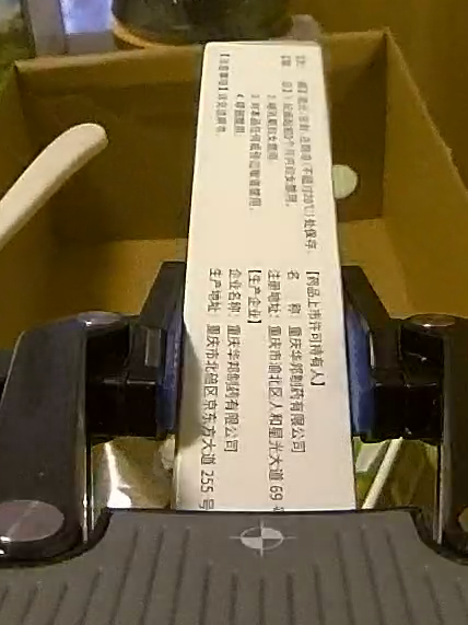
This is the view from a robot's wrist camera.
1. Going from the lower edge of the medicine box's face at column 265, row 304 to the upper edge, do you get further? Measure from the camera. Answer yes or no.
Yes.
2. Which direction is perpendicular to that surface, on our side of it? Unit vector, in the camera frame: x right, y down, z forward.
(-0.02, -0.55, -0.84)
